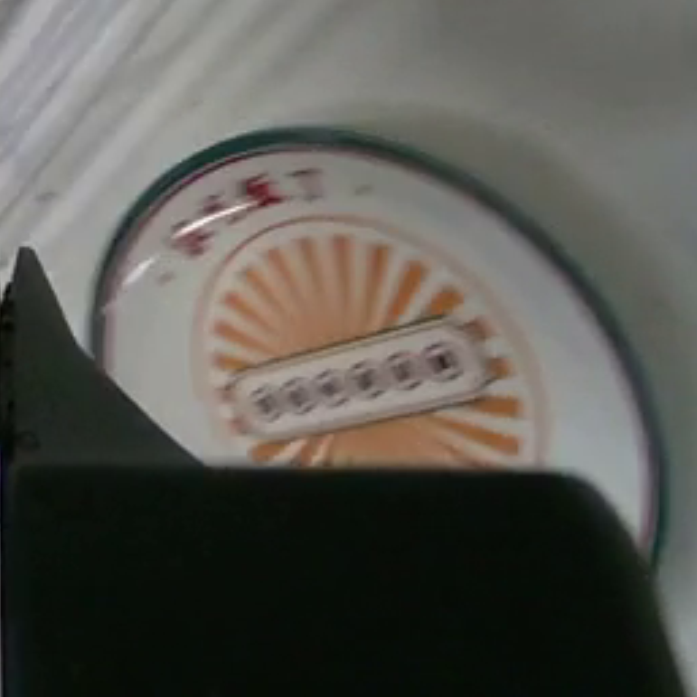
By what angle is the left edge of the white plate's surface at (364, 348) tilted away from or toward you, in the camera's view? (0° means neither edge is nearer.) Away by 27°.
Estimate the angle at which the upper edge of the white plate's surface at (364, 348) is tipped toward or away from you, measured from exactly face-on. Toward by 25°.
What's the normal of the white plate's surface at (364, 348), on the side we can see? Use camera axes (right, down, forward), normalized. (-0.43, 0.38, -0.82)
